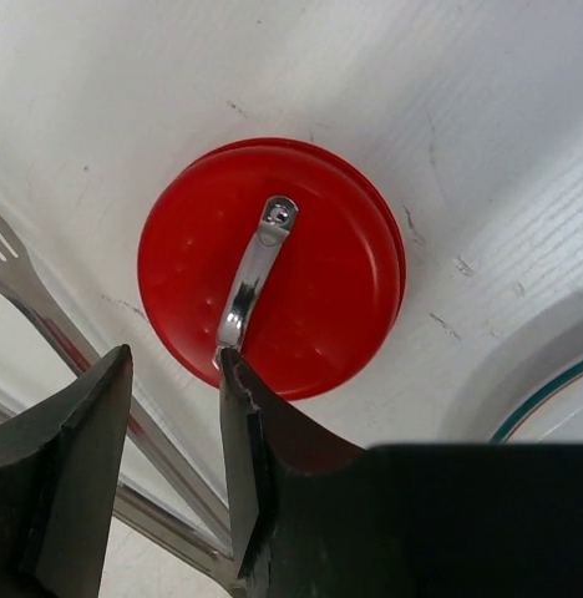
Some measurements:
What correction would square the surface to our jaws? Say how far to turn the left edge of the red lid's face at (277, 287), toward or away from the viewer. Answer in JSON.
{"turn": "toward", "degrees": 21}
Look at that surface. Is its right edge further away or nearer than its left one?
nearer
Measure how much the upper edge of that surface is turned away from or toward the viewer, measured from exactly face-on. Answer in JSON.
{"direction": "toward", "degrees": 22}
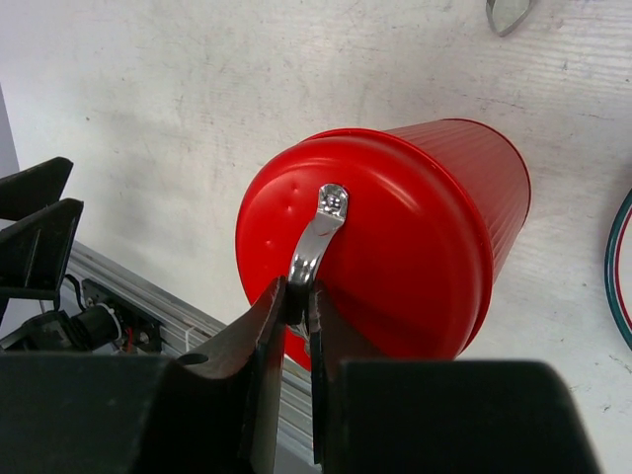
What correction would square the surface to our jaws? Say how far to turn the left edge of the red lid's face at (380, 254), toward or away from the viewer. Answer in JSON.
{"turn": "toward", "degrees": 29}
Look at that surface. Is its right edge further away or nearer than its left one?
nearer
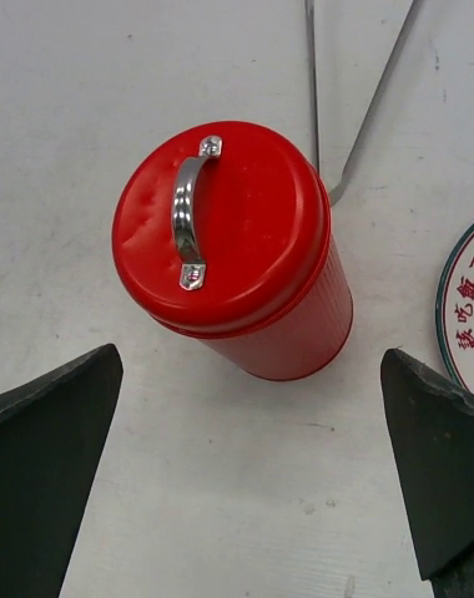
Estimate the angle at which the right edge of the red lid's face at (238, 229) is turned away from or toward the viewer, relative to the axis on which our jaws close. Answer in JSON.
{"direction": "toward", "degrees": 14}
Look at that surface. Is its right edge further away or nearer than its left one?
nearer
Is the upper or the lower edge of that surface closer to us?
the lower edge
